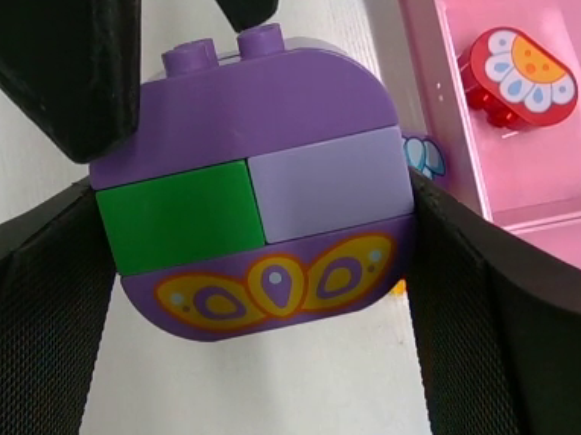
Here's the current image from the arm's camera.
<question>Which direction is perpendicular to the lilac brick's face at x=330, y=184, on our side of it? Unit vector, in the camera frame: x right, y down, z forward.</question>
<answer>(0.05, 0.30, -0.95)</answer>
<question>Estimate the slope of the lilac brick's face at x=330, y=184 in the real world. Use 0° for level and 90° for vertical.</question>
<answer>17°.</answer>
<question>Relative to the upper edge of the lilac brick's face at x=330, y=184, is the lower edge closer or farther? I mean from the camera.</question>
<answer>Farther.</answer>
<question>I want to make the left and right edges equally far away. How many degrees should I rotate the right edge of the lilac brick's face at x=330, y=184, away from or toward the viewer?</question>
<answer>Turn it toward the viewer by 7°.</answer>
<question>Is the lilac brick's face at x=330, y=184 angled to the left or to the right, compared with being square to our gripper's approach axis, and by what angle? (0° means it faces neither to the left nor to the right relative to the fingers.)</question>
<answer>Right by 3°.</answer>
